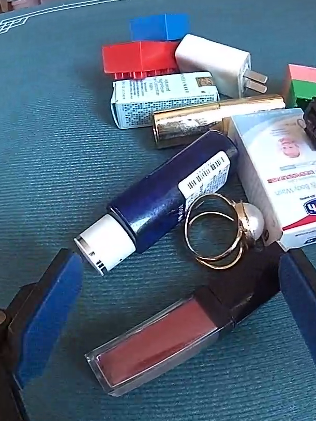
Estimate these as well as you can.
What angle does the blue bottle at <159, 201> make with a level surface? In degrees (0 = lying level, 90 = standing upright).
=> 6 degrees
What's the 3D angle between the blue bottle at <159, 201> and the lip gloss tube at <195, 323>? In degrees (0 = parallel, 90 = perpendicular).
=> 10 degrees
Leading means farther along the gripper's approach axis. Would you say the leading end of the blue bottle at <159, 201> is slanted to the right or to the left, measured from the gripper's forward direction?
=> to the right
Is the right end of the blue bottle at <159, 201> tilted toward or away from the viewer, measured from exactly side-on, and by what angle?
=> away from the viewer by 16 degrees
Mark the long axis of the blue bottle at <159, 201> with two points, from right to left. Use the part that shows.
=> <231, 140> and <88, 262>
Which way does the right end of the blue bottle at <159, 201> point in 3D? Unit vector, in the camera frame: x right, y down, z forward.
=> [0.74, -0.64, 0.22]
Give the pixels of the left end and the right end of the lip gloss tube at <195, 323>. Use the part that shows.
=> <99, 382> and <286, 254>
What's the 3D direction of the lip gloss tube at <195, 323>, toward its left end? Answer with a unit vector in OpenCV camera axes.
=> [-0.84, 0.50, -0.23]
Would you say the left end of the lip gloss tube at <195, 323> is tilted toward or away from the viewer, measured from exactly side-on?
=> toward the viewer
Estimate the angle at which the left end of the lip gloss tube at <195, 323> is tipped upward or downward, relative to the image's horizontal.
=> downward by 35 degrees
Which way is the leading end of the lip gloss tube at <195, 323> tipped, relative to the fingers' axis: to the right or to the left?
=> to the right
